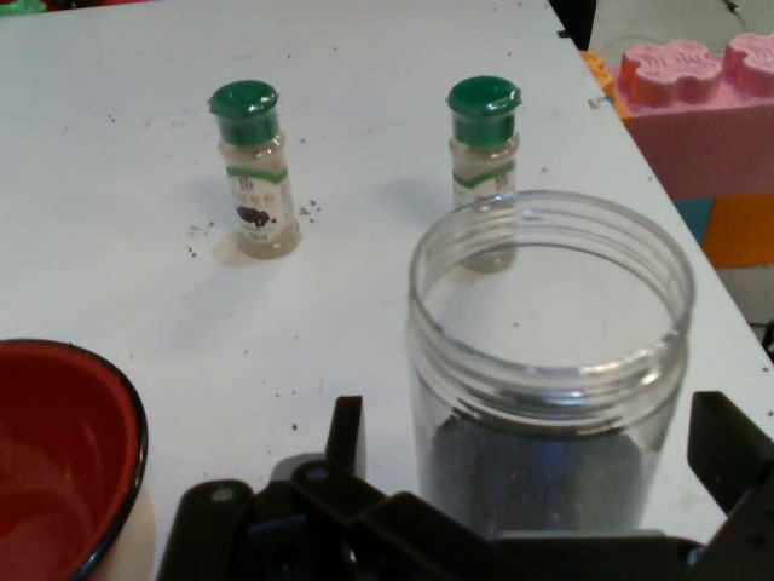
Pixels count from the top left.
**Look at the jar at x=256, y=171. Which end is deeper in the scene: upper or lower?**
Lower.

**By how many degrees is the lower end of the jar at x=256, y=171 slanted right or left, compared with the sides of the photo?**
Right by 11°.

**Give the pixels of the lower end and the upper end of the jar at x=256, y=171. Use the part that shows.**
x=272, y=257 and x=239, y=81

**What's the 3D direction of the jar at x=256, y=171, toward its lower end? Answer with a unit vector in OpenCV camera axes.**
x=0.04, y=0.75, z=0.66

